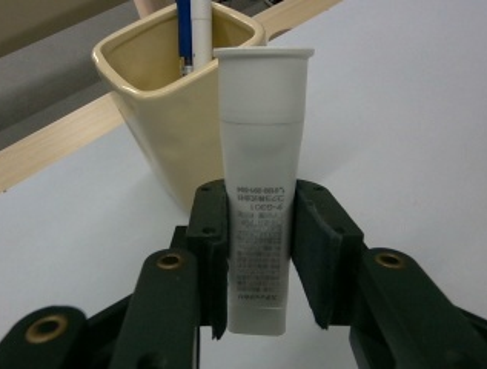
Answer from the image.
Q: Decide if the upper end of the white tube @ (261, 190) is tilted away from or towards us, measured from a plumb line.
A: away from us
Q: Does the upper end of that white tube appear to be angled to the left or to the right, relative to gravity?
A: to the right
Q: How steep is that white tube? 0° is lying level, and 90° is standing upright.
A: 56°
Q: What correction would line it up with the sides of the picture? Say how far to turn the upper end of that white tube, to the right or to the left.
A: turn it 1° to the left
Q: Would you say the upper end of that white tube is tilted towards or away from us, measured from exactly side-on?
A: towards us
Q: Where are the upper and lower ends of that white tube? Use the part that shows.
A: (263, 47) and (259, 334)
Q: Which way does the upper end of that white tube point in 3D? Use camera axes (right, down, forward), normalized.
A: [0.00, -0.95, -0.32]
